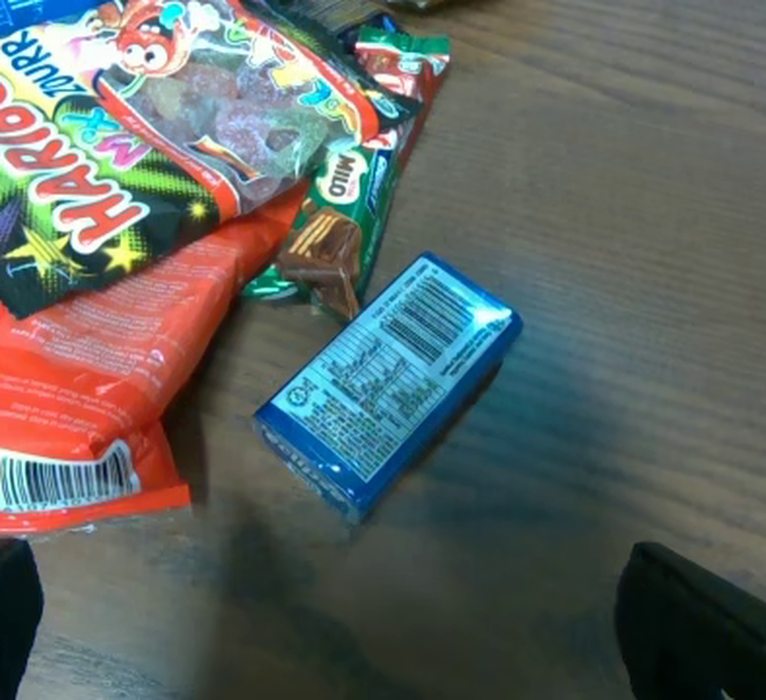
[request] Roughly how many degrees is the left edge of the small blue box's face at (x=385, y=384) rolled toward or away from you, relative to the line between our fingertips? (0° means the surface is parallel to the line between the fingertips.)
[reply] 1 degree toward
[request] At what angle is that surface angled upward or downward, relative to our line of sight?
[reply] 25 degrees up
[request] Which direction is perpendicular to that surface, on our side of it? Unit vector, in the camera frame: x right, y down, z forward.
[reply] x=0.11, y=-0.47, z=-0.88
